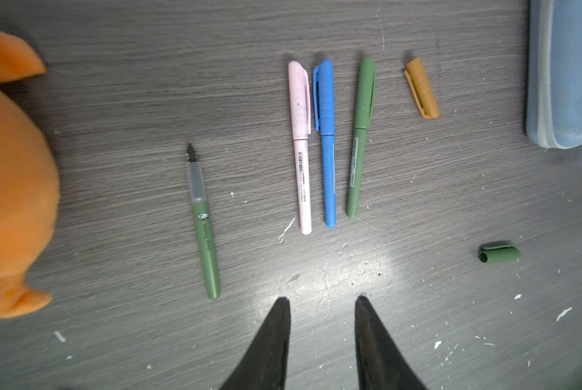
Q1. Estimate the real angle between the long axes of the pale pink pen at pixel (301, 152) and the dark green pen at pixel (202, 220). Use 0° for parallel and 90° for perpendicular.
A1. 4 degrees

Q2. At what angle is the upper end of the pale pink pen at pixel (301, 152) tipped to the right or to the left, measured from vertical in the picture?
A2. to the left by 2 degrees

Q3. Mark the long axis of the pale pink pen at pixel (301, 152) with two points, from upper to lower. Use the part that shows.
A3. (298, 61) and (305, 234)

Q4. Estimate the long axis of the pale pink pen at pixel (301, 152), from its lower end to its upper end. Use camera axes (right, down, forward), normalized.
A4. (-0.06, -0.98, -0.21)

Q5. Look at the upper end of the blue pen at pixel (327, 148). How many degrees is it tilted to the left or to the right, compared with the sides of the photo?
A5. to the left by 3 degrees

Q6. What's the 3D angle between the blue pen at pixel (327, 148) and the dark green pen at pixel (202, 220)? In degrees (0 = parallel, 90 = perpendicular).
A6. 2 degrees

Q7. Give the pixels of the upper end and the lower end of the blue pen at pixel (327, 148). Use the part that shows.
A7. (322, 60) and (331, 227)

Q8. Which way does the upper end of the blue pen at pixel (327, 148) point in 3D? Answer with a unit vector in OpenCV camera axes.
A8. (-0.09, -0.98, -0.19)

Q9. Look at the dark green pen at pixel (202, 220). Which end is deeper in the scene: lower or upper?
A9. the lower end

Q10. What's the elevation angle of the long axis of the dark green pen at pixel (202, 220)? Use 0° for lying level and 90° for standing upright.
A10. 1 degree

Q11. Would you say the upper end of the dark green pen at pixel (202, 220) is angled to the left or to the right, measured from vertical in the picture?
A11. to the left

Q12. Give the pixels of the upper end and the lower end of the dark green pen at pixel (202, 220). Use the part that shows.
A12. (190, 143) and (215, 299)

